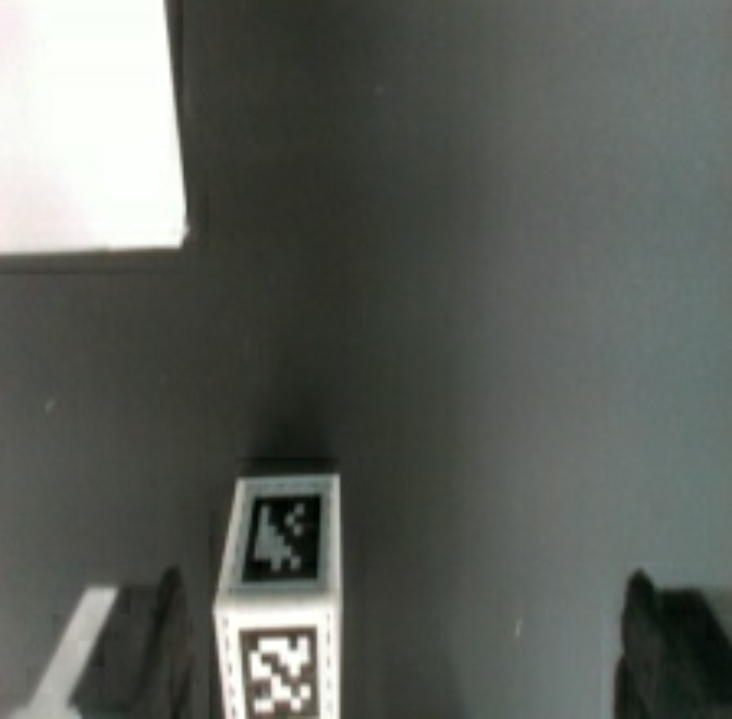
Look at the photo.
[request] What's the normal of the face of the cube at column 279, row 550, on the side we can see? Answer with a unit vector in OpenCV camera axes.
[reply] x=0.00, y=-0.86, z=-0.51
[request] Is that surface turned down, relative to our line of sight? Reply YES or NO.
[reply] NO
